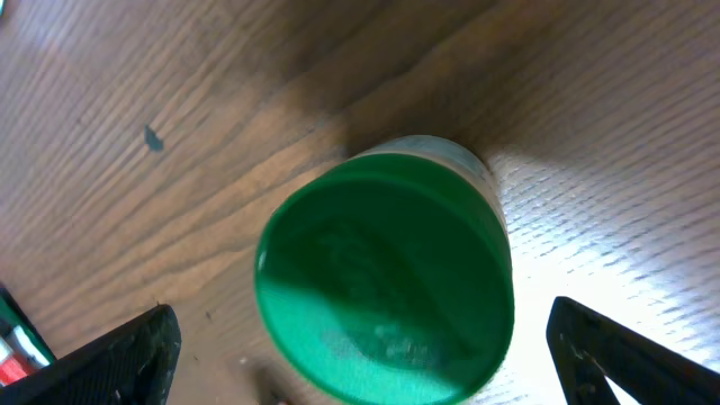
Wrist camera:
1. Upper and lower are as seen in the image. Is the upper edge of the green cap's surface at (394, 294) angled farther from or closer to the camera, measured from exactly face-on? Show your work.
Normal (right, down, forward): [-0.27, 0.25, -0.93]
Result: closer
